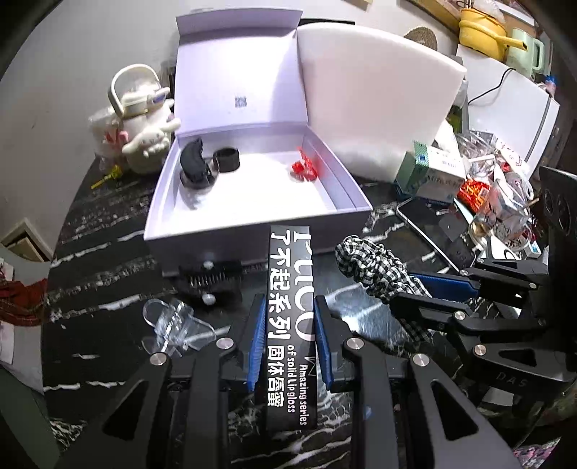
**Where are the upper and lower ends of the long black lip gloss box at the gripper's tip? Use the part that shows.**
<289, 225> and <294, 434>

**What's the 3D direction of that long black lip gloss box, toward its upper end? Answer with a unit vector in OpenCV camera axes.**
x=-0.02, y=-0.86, z=0.52

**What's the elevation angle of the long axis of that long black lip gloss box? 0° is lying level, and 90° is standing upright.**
9 deg

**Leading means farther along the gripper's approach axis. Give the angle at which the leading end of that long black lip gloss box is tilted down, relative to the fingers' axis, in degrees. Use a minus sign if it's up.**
-46

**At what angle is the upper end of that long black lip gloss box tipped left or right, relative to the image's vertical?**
1 deg left

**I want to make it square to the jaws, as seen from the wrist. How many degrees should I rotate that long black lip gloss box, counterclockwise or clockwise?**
turn it 1 deg clockwise

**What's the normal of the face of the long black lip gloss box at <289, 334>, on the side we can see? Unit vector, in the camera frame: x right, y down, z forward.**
x=0.10, y=-0.52, z=-0.85

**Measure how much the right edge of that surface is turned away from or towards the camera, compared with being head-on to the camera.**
6 deg away from the camera

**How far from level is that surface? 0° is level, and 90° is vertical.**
9 deg

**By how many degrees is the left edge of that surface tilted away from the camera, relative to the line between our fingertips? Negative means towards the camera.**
-5

